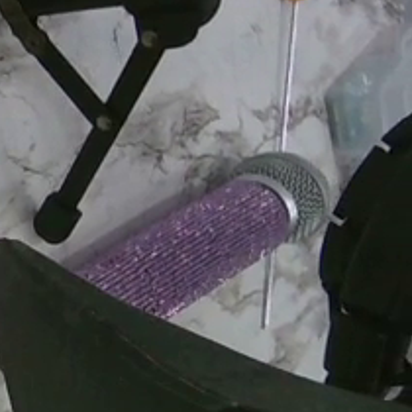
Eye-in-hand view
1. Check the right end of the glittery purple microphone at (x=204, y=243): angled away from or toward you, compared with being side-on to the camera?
Away
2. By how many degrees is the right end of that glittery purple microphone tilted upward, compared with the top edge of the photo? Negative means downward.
31
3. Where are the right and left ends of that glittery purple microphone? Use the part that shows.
(x=321, y=173) and (x=98, y=306)
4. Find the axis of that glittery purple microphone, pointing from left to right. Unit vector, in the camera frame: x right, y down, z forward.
x=0.48, y=-0.30, z=0.82
